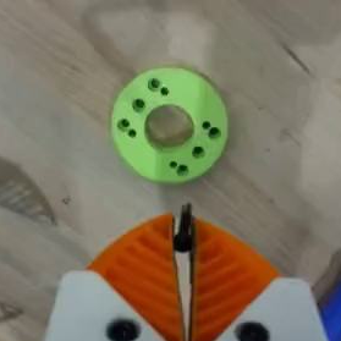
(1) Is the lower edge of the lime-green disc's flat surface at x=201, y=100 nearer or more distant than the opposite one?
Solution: more distant
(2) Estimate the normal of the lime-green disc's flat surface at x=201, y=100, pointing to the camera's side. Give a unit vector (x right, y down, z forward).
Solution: [-0.04, 0.33, -0.94]
